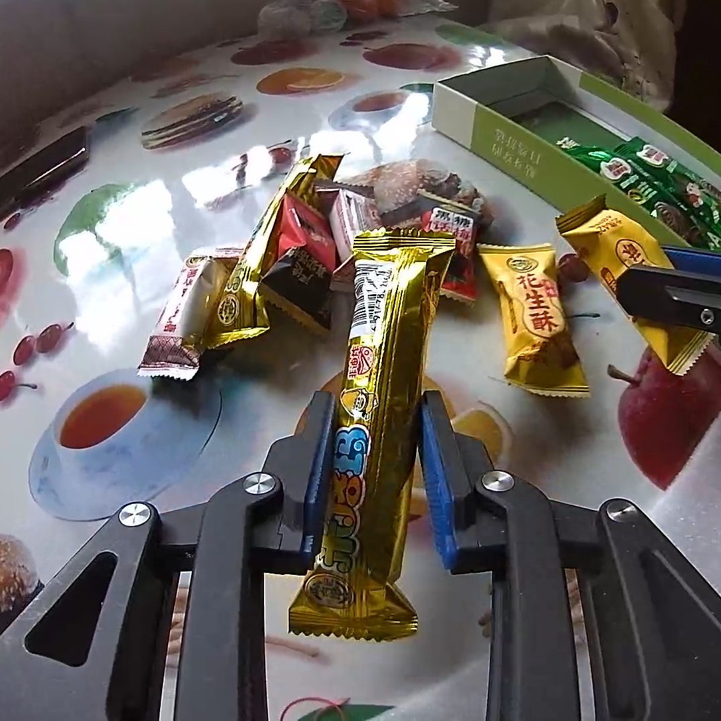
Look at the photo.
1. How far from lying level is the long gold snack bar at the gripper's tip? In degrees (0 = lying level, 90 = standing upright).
8 deg.
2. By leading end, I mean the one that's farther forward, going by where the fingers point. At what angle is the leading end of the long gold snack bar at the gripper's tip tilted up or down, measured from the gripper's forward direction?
Up by 47 deg.
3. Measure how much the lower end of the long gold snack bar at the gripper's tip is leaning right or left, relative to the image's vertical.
Left by 8 deg.
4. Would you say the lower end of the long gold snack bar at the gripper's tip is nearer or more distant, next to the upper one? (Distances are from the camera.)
Nearer.
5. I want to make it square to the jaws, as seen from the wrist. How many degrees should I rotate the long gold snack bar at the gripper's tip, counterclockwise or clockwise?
Turn it counterclockwise by 11 deg.
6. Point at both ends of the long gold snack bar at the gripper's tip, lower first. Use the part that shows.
(347, 641) and (404, 227)
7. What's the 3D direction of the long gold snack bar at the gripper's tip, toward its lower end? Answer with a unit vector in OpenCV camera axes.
(-0.15, 0.94, -0.32)
